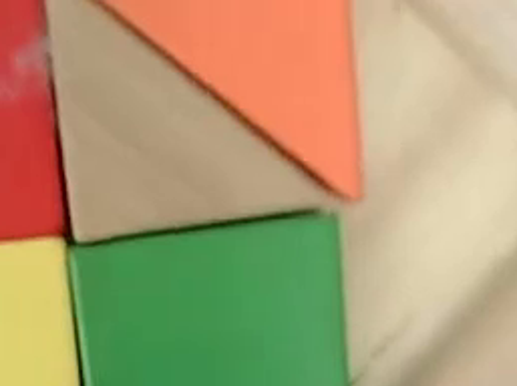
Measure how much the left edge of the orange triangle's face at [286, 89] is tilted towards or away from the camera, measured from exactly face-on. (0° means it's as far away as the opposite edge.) 8 deg towards
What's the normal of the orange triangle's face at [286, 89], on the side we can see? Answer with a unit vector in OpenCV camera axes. (0.11, -0.02, -0.99)
